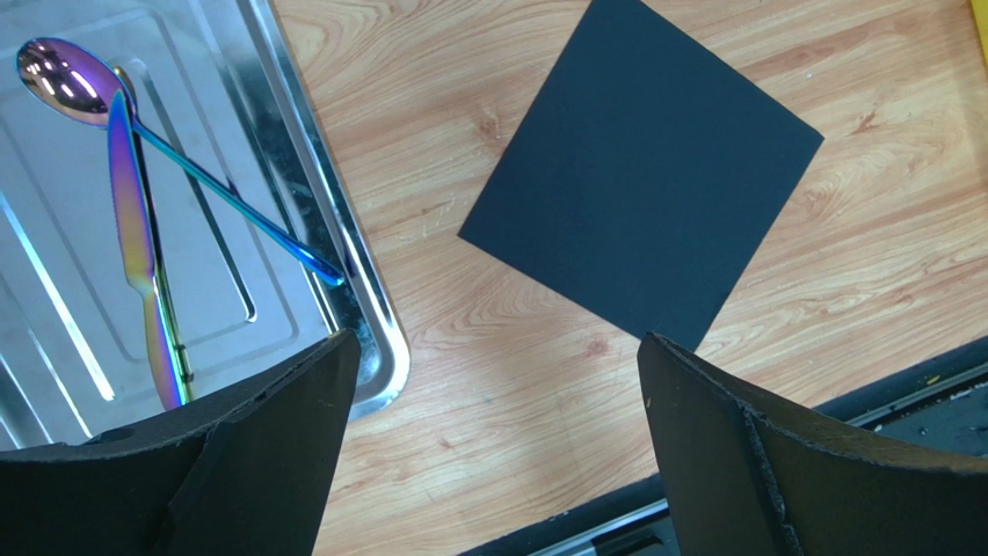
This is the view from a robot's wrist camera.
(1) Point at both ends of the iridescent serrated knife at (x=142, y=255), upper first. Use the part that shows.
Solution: (x=106, y=89) and (x=176, y=407)
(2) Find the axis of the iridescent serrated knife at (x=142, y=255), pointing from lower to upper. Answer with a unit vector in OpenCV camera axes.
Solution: [-0.10, -0.98, -0.16]
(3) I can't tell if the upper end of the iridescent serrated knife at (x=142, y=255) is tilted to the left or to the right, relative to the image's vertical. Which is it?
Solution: Left
